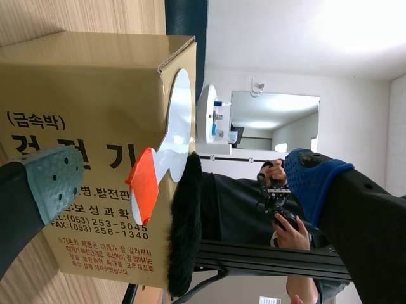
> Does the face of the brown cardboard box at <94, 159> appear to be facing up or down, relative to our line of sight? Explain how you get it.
Normal (right, down, forward): x=-0.14, y=0.52, z=-0.84
Result: down
